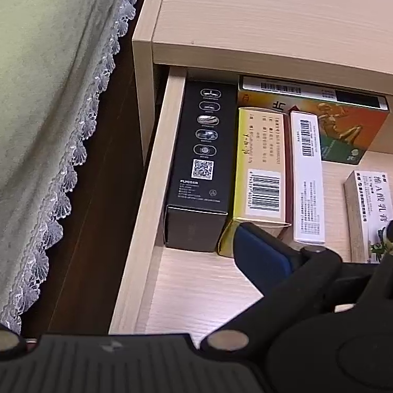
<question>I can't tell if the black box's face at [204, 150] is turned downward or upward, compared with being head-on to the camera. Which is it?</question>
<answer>Upward</answer>
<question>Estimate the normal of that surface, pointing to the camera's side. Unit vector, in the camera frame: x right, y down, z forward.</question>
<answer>x=0.09, y=-0.44, z=-0.89</answer>
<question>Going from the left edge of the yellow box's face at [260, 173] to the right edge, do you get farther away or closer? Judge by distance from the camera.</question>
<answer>Farther away</answer>
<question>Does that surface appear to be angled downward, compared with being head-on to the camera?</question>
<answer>No</answer>
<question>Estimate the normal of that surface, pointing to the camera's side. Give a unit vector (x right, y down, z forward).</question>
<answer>x=0.10, y=-0.45, z=-0.89</answer>
